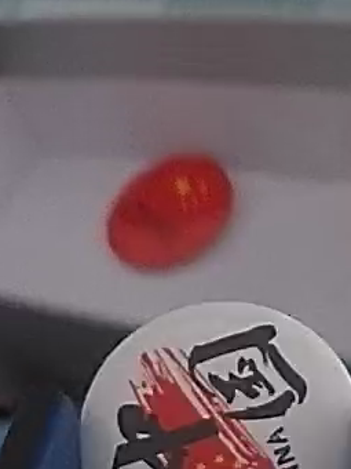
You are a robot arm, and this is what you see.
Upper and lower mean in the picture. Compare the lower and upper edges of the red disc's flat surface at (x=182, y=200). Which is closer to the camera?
lower
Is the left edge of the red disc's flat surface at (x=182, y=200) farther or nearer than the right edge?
farther
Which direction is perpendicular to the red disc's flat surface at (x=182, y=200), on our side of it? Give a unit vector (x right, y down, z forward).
[-0.39, -0.52, -0.76]
